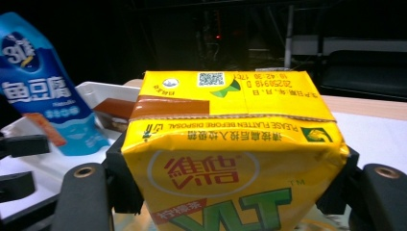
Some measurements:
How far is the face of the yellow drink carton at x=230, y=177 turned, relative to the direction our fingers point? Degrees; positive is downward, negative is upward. 20
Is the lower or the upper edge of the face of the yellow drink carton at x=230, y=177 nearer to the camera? the upper edge
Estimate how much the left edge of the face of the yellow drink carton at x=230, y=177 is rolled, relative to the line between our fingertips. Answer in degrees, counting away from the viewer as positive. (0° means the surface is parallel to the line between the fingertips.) 1
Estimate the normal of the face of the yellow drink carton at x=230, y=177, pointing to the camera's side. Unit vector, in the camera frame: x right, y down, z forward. (-0.02, 0.61, -0.79)
